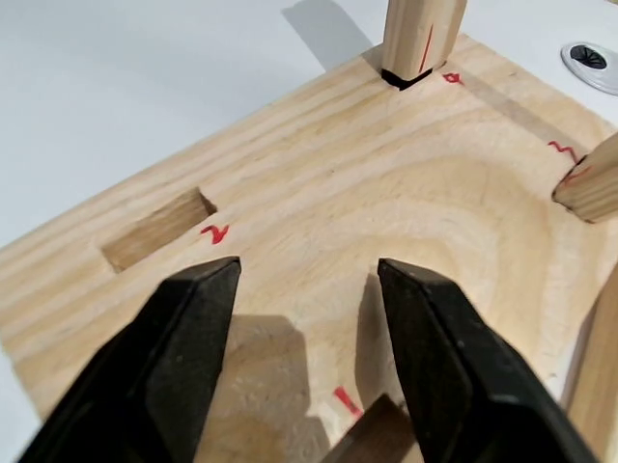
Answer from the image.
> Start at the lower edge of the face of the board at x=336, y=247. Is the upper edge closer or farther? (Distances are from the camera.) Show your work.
Normal (right, down, forward): x=0.02, y=-0.48, z=-0.88
Result: Farther
